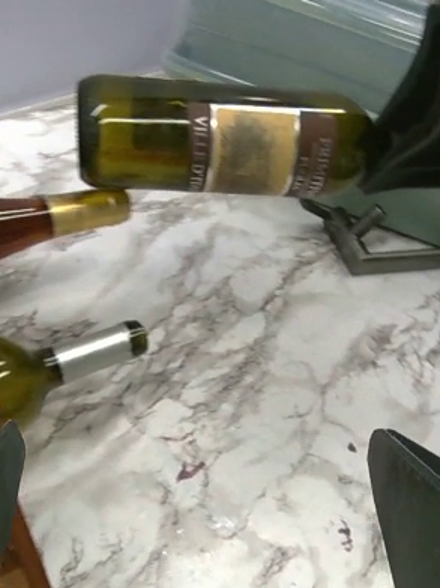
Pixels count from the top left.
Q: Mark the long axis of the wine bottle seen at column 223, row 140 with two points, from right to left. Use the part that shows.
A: column 366, row 152 and column 78, row 130
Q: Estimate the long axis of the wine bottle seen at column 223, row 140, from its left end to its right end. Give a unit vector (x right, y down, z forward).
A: (0.99, 0.03, 0.15)
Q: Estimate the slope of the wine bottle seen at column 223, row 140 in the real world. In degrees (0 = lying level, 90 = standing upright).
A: 3°
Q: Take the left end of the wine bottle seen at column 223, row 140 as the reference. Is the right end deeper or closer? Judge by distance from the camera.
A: deeper
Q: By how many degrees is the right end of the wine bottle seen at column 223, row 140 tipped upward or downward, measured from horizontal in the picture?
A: downward by 4°
